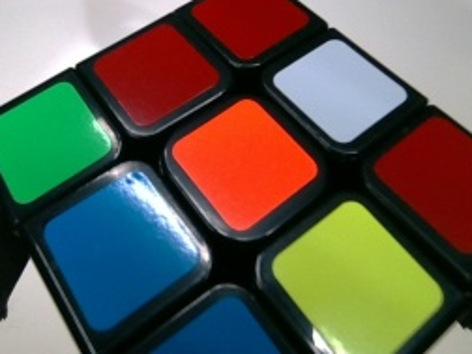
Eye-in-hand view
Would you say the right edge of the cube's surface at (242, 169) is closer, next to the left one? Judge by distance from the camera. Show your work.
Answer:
Normal (right, down, forward): x=0.13, y=-0.38, z=-0.92
Result: No.
